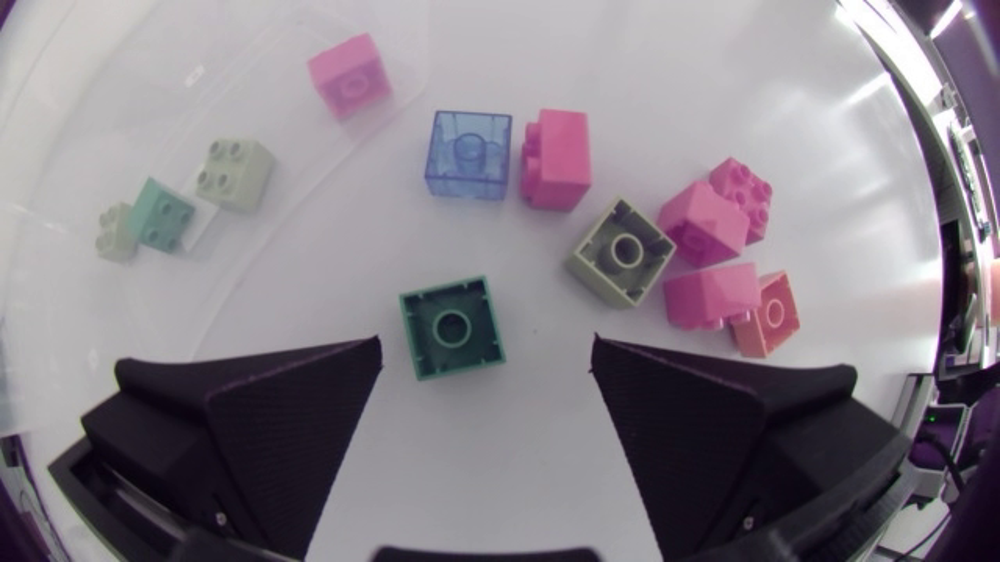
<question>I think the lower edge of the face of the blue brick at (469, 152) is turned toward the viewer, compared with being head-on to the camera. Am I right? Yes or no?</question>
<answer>Yes.</answer>
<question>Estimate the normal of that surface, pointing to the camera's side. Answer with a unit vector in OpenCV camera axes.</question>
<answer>(0.07, -0.08, -0.99)</answer>
